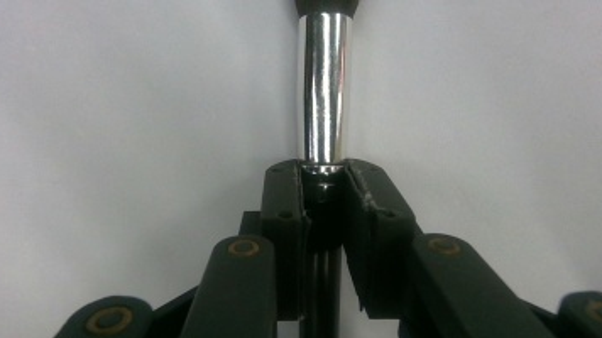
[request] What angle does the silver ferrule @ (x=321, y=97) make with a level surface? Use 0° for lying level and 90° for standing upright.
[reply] 2 degrees.
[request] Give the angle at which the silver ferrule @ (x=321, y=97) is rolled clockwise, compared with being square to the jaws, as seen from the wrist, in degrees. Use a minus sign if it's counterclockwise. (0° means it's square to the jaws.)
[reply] 2
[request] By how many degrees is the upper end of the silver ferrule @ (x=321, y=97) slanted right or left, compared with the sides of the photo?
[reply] 3 degrees right.
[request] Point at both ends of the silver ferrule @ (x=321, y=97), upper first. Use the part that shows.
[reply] (x=326, y=14) and (x=317, y=172)
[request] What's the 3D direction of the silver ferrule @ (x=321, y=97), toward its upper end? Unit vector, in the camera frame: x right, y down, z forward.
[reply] (0.04, -0.99, -0.10)
